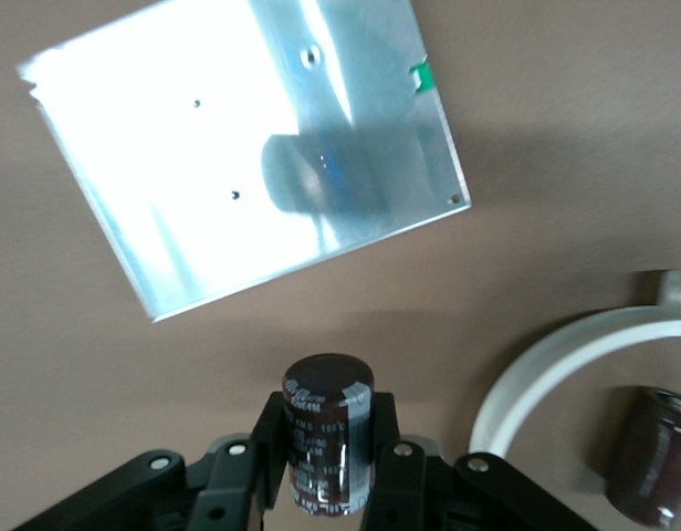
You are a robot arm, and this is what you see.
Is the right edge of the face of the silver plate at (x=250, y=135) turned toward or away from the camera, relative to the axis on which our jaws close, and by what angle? away from the camera by 1 degree
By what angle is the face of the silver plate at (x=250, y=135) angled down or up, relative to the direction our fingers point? down by 10 degrees
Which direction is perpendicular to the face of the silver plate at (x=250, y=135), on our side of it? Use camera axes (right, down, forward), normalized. x=-0.02, y=0.25, z=-0.97
